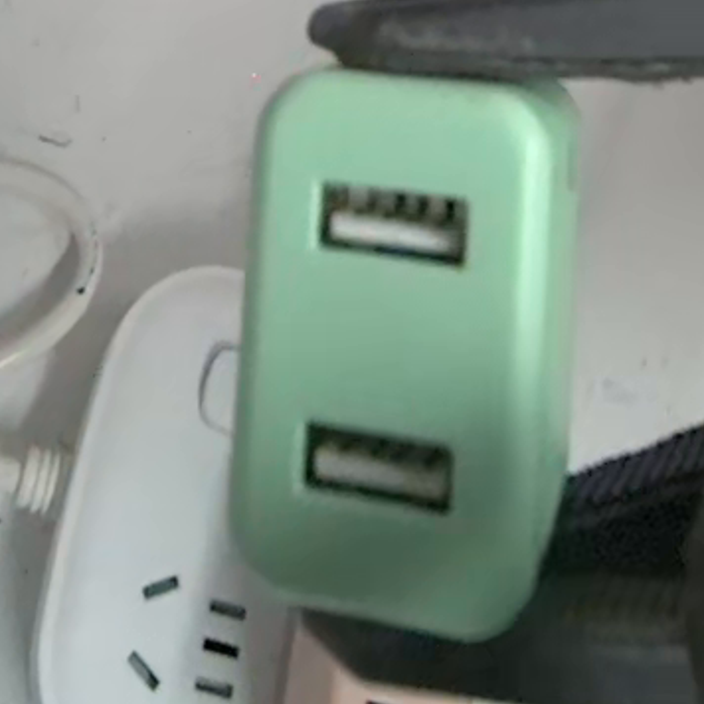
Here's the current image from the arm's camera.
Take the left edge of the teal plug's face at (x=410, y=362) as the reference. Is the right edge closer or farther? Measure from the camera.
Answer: closer
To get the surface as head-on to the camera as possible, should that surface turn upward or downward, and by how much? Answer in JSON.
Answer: {"turn": "up", "degrees": 15}
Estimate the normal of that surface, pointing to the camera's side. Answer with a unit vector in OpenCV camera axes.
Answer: [-0.20, 0.25, -0.95]
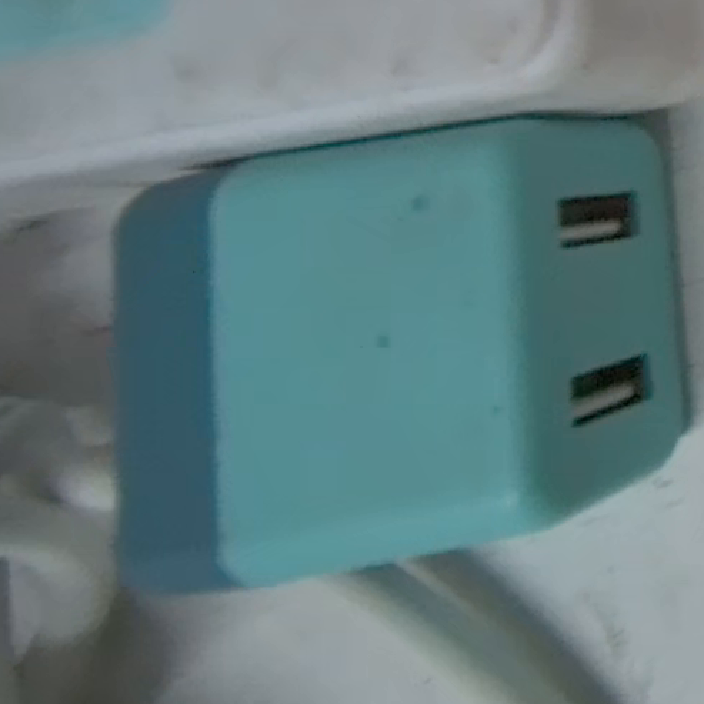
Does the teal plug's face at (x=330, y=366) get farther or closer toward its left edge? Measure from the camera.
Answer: farther
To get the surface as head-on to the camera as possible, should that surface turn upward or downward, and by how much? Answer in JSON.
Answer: {"turn": "up", "degrees": 10}
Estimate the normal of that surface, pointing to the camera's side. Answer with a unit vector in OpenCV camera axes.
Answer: [-0.72, 0.11, -0.69]
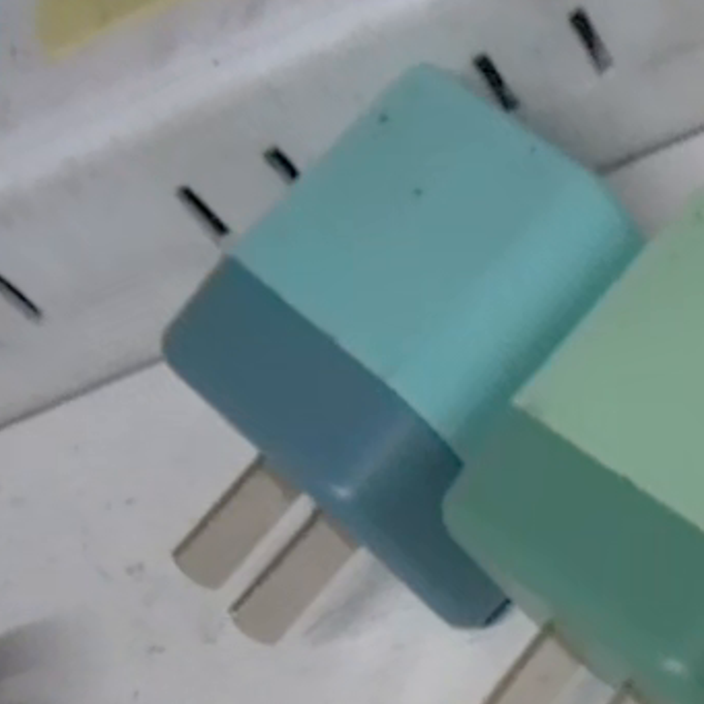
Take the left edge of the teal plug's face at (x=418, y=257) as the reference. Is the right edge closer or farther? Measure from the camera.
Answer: closer
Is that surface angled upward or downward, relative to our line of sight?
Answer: up
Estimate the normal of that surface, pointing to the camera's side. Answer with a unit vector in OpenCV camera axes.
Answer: [-0.53, -0.61, -0.59]
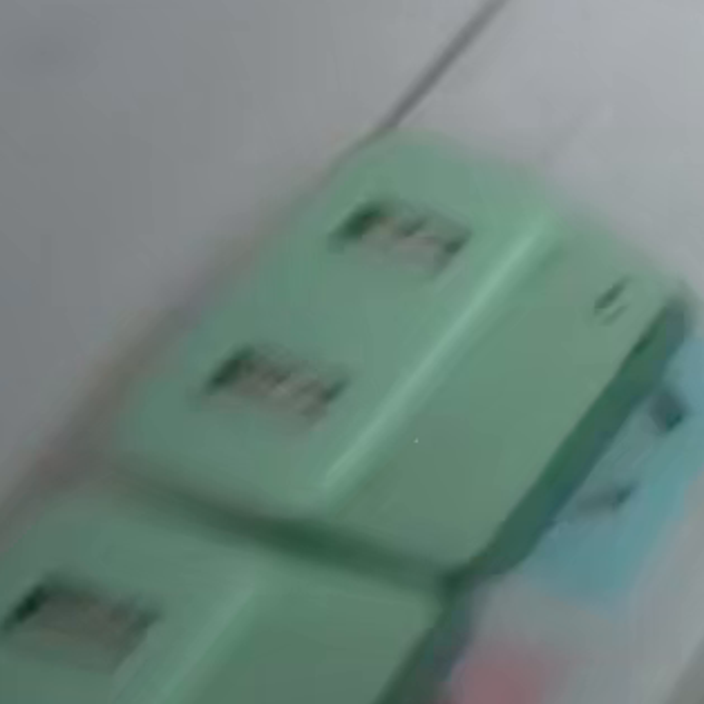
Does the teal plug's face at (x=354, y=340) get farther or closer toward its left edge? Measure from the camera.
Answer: farther
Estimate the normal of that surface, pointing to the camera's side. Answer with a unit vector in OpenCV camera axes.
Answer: [-0.42, -0.28, -0.86]
